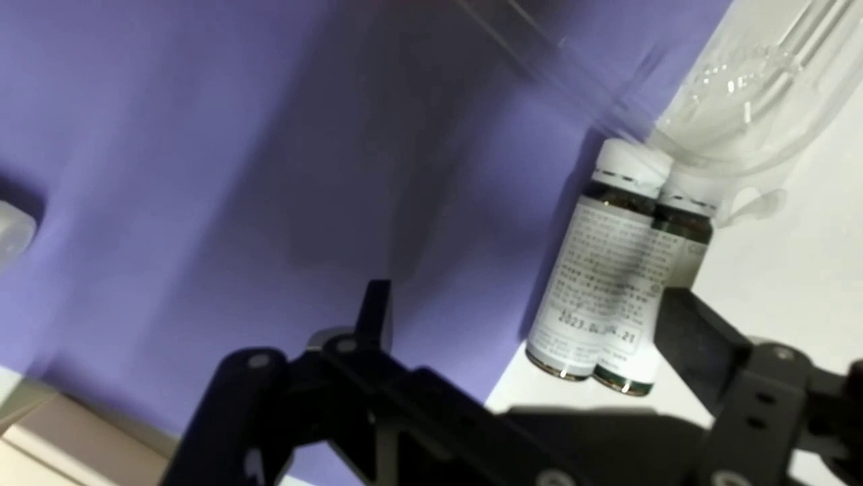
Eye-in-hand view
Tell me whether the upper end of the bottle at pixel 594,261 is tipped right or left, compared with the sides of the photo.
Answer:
Right.
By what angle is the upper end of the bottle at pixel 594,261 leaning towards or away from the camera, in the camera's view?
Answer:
3 deg towards.
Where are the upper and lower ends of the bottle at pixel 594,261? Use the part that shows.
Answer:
638,144 and 551,374
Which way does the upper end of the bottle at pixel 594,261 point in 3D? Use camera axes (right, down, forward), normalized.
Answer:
[0.32, -0.94, -0.11]
